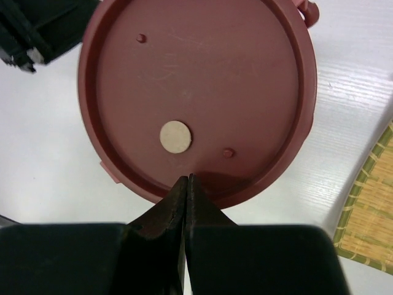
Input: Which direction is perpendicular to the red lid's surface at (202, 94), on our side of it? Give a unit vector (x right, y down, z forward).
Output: [-0.31, 0.20, -0.93]
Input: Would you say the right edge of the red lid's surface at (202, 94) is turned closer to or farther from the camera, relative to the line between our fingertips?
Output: closer
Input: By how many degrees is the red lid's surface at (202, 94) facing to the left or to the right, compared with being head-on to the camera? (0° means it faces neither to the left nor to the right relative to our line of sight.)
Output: left by 17 degrees
